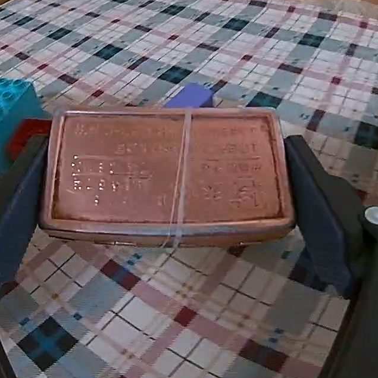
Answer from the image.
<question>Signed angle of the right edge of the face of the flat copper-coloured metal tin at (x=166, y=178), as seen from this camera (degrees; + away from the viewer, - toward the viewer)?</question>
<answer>1</answer>
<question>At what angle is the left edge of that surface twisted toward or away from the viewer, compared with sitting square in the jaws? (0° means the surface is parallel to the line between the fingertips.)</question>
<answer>0°.</answer>
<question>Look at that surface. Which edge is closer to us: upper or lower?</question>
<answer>The lower edge.</answer>
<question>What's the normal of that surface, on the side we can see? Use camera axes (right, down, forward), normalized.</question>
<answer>[0.06, -0.33, -0.94]</answer>
